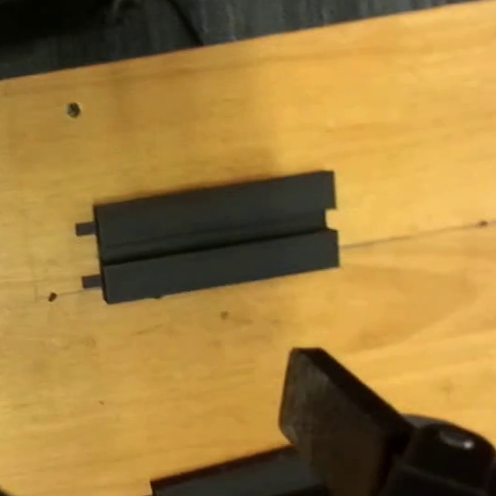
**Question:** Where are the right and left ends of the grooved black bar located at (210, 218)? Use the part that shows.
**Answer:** (336, 195) and (97, 239)

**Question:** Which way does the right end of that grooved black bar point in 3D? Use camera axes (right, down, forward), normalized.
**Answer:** [0.92, -0.17, 0.34]

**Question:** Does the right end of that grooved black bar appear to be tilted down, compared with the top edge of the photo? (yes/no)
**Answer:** no

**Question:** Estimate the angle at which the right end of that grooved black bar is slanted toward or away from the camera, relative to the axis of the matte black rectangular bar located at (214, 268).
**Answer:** toward the camera by 1 deg

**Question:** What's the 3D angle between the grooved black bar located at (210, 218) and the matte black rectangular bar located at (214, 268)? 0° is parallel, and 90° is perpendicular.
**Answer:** 1 deg

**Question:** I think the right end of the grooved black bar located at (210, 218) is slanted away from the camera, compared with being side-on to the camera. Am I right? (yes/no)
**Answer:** yes

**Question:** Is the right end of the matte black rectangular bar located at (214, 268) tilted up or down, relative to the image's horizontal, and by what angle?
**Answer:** up by 10 deg

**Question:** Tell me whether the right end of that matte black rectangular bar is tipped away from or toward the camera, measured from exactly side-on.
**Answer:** away from the camera

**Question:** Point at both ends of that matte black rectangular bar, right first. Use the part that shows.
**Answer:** (339, 247) and (102, 287)

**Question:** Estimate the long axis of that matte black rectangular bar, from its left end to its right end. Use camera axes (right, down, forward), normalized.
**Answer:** [0.92, -0.16, 0.35]

